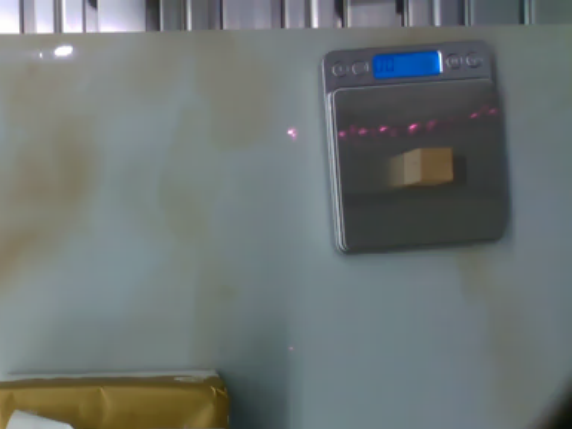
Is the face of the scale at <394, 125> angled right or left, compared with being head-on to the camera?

right

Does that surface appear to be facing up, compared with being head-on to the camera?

yes

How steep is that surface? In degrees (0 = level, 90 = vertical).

2°

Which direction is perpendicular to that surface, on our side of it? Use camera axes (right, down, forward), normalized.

[0.31, -0.07, -0.95]

